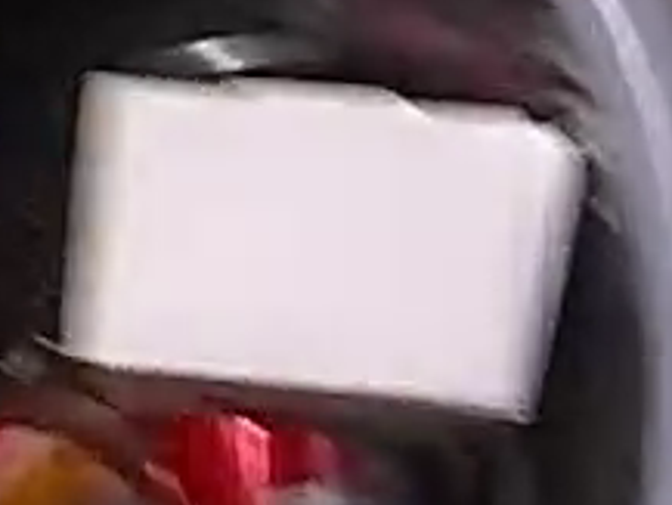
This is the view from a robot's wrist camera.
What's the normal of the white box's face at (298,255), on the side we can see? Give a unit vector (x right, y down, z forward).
x=0.03, y=-0.11, z=-0.99

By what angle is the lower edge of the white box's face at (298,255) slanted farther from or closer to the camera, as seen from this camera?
6° closer to the camera

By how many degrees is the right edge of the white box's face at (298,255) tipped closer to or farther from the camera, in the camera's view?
1° farther from the camera

